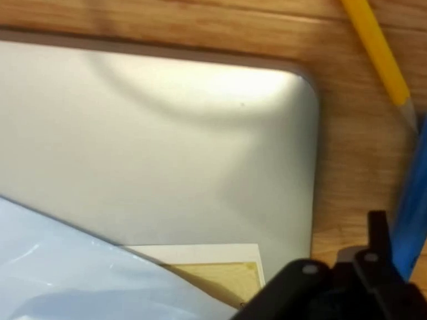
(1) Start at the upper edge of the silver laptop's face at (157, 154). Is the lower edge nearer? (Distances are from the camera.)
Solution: No
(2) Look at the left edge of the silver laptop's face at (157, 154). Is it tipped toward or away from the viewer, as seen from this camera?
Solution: Away from the viewer
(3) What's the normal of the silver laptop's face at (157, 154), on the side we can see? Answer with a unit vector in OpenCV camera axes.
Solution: [-0.24, 0.51, -0.83]
